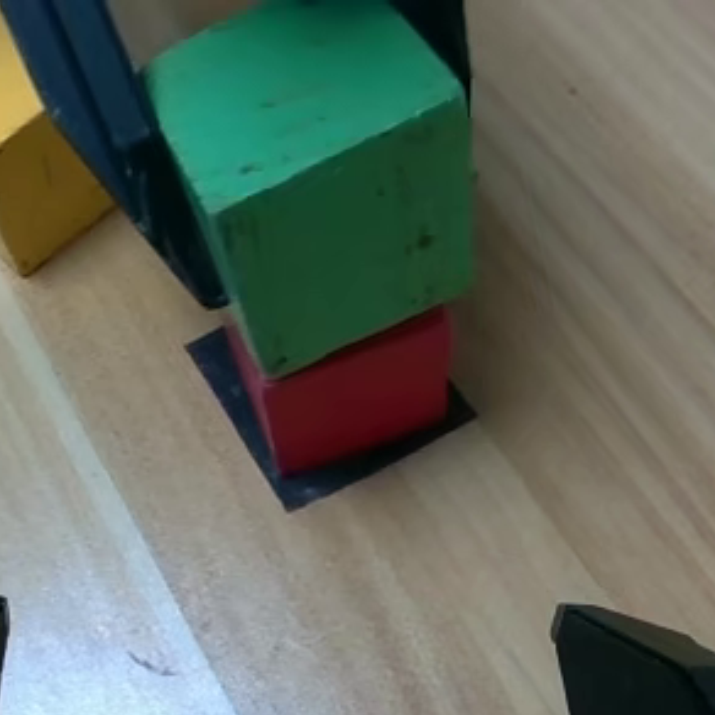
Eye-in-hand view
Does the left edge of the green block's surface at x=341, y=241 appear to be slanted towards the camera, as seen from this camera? yes
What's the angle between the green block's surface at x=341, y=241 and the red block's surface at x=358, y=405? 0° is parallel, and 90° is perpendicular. 6°
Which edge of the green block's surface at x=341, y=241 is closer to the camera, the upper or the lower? the upper edge
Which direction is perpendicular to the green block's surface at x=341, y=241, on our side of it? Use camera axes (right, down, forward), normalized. (0.40, 0.67, -0.63)
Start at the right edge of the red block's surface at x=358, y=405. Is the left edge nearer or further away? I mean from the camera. nearer
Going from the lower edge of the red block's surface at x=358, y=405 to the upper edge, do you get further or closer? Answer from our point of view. closer
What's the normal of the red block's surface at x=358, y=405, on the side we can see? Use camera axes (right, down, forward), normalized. (0.34, 0.74, -0.58)
